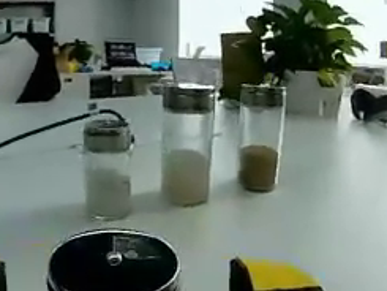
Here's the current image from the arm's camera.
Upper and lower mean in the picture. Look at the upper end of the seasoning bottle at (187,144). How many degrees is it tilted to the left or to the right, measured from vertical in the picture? 3 deg to the right
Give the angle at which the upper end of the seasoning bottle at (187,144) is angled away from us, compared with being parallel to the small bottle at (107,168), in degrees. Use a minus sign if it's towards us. 0
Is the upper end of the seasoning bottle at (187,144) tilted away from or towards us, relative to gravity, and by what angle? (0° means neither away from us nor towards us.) 1 deg towards us
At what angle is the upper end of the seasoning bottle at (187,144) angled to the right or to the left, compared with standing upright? 0 deg
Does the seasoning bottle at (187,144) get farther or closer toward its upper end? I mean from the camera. Closer
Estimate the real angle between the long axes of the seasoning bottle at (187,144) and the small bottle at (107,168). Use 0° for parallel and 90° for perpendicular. 1 deg
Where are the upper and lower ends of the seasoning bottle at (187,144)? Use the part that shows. (189,84) and (183,205)
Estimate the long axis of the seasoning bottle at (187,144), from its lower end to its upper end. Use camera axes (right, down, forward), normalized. (0.05, -0.96, -0.27)
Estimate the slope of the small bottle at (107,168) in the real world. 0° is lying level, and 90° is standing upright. 89 deg
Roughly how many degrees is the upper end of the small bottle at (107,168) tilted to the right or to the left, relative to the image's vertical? 2 deg to the left
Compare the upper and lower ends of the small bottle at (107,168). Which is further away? The lower end
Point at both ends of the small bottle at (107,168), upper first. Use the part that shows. (106,117) and (109,219)
